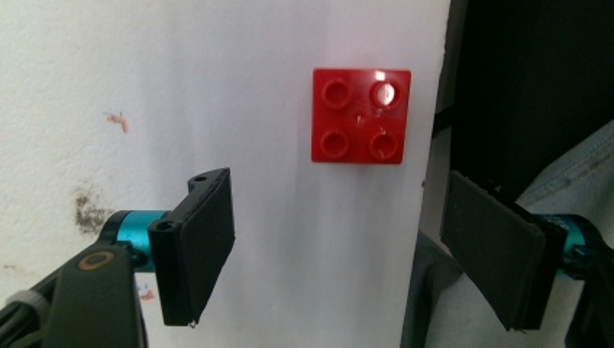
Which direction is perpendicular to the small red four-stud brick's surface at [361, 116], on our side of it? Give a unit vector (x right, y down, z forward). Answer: (-0.03, 0.29, -0.96)
